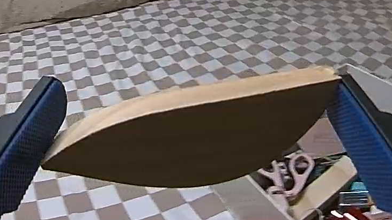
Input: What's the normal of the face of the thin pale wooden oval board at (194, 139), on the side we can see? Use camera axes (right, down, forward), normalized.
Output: [0.18, 0.68, -0.71]
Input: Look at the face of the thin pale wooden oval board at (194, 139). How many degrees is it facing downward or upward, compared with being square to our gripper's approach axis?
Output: Downward by 7°
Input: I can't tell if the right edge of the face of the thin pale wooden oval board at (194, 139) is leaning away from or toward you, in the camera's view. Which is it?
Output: Away from me
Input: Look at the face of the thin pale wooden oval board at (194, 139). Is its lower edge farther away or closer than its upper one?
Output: Farther away
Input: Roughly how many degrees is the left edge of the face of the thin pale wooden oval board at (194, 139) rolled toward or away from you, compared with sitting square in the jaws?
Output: Toward me by 10°
